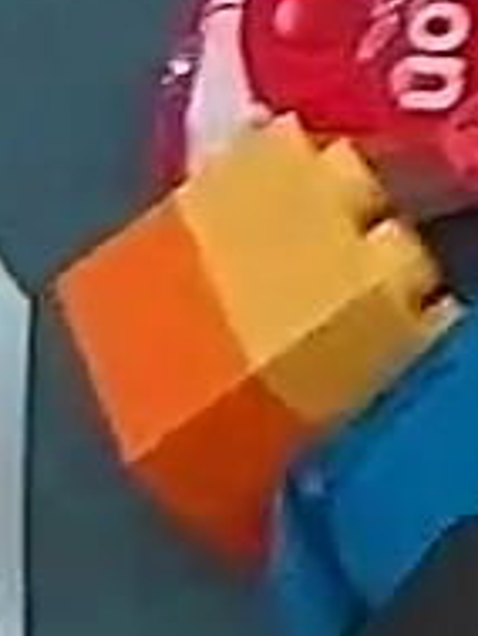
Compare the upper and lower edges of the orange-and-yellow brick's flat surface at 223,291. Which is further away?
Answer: Upper
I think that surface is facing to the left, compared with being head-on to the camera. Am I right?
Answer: Yes
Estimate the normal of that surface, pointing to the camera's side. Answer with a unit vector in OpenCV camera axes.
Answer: (-0.48, -0.51, -0.72)
